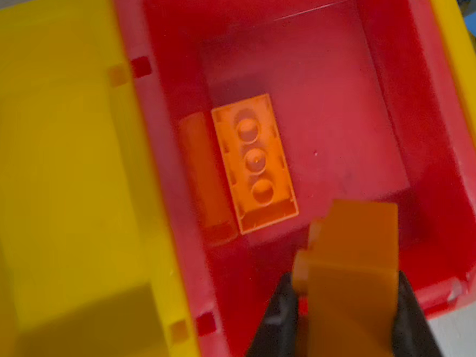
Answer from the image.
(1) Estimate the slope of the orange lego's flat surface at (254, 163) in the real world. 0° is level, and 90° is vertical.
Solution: 2 degrees
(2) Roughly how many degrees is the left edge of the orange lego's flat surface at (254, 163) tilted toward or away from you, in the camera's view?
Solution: away by 4 degrees
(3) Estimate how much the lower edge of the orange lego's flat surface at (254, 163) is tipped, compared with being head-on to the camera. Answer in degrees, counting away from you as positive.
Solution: 5
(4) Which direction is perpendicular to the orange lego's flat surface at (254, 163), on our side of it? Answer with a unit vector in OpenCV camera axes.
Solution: (-0.10, 0.13, -0.99)
